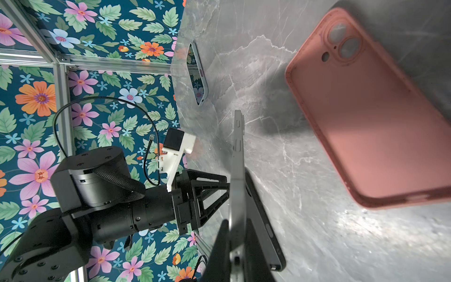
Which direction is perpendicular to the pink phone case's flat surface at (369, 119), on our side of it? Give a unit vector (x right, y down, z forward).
[-0.88, 0.15, -0.45]
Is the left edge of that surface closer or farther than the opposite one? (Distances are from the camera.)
Farther
